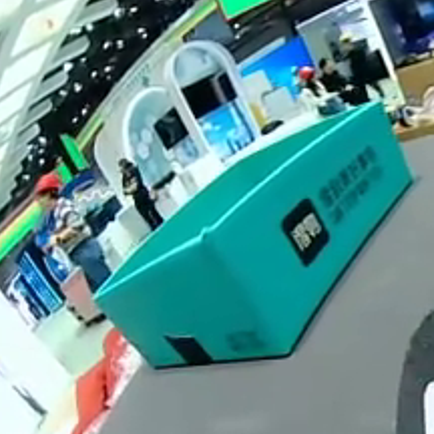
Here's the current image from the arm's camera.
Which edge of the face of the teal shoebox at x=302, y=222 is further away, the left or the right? Right
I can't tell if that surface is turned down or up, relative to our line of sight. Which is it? Up
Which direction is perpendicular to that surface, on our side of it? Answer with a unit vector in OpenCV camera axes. [0.56, -0.23, -0.79]
